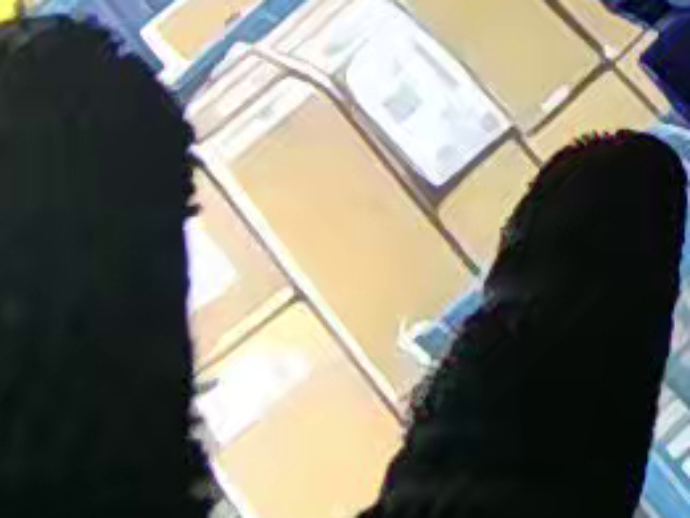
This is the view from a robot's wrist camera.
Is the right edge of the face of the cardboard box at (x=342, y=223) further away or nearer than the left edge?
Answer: nearer
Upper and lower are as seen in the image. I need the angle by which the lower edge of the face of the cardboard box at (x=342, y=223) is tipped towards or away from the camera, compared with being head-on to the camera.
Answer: 17 degrees towards
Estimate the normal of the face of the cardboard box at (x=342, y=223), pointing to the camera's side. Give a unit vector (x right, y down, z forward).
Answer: x=-0.40, y=-0.25, z=-0.88
